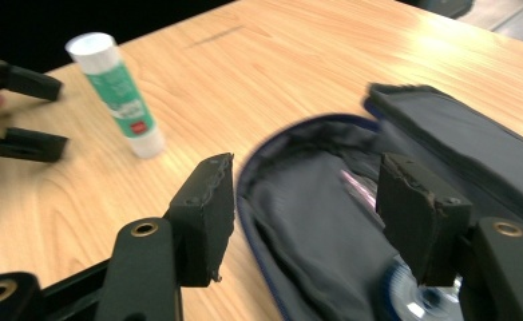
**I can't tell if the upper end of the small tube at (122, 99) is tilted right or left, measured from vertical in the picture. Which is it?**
Left.

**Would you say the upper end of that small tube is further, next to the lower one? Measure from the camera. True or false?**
False.

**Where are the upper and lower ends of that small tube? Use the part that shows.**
(82, 34) and (156, 153)

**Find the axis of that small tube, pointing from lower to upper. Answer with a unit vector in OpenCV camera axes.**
x=-0.14, y=-0.64, z=-0.75

